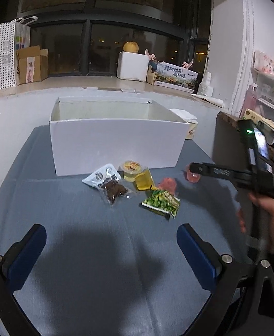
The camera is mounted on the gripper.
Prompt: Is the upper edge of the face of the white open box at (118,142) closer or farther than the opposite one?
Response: closer

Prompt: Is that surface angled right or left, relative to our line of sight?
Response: right

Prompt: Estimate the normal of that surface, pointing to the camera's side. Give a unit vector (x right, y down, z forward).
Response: (0.34, 0.61, -0.71)

